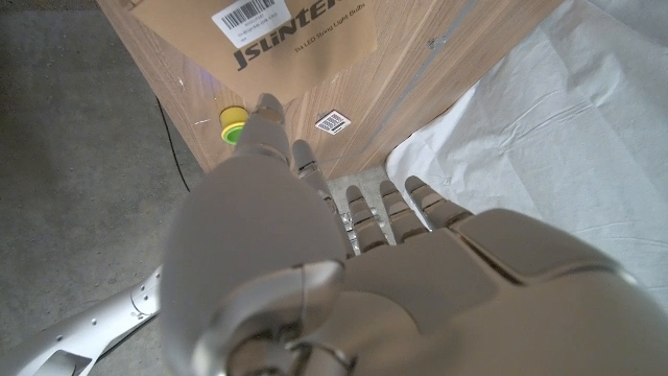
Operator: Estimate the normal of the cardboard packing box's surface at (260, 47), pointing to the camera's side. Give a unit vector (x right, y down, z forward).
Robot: (0.32, 0.93, -0.19)
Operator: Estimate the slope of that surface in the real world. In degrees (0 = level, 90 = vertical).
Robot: 3 degrees
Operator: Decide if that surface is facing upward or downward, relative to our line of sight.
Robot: Down
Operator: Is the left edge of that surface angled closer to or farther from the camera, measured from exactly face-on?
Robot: Closer
